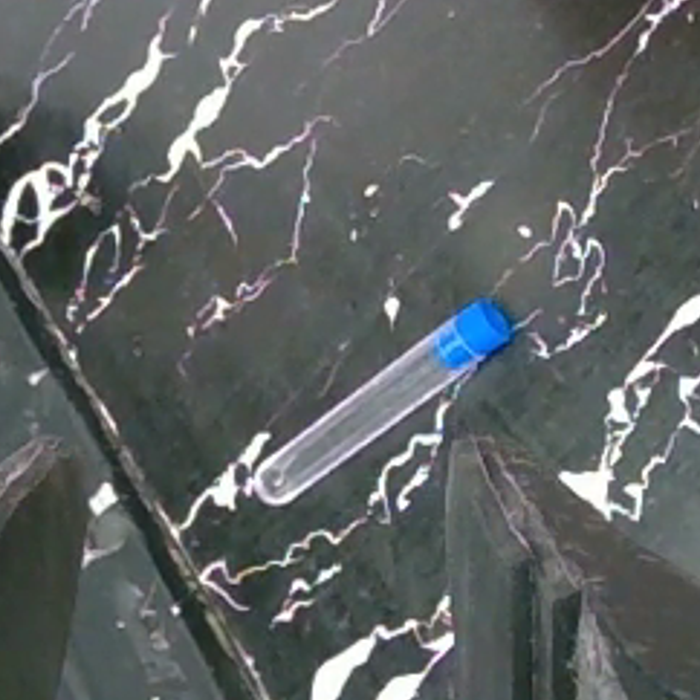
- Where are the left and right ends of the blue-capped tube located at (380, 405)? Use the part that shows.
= (255, 499) and (506, 310)
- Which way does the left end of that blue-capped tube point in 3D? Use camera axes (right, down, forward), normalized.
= [-0.68, 0.54, 0.49]
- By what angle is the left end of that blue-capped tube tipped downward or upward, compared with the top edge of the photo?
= 37° down.
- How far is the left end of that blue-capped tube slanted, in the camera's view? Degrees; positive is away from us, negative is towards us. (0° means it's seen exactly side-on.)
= 30
